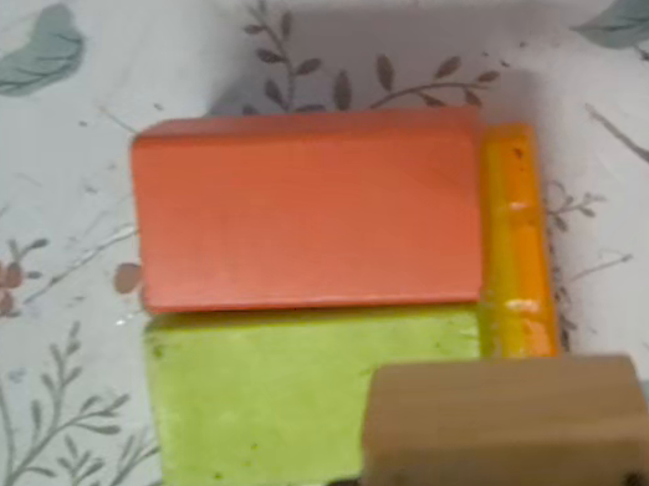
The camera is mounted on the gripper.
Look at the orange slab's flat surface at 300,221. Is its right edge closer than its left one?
yes
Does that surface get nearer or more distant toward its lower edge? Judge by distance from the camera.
more distant
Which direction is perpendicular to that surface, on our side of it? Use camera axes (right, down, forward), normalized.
x=-0.25, y=0.34, z=-0.91
